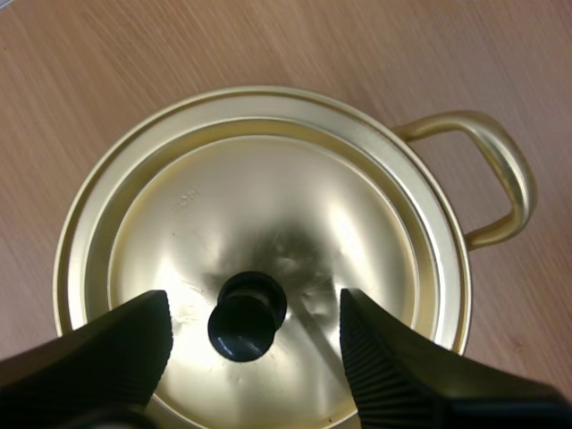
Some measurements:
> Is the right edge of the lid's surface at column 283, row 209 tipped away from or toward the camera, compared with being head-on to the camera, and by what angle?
Toward by 3 degrees
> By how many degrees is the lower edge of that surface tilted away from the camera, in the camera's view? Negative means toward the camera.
3
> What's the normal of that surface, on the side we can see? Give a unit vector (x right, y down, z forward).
[-0.05, 0.06, -1.00]
